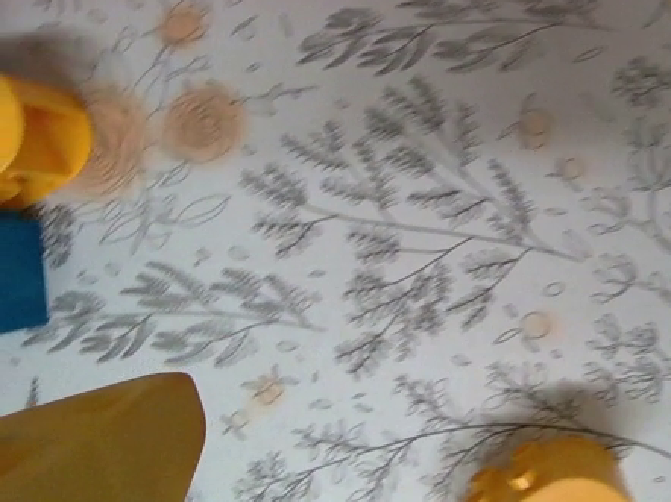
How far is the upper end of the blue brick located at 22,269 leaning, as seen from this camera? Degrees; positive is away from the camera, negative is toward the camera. -1
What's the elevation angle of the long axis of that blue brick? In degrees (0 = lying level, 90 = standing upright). 1 deg
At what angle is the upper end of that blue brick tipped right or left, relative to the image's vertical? 3 deg left
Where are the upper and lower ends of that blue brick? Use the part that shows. 20,211 and 25,328
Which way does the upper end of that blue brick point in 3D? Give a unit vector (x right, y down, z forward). [-0.09, -0.99, -0.04]
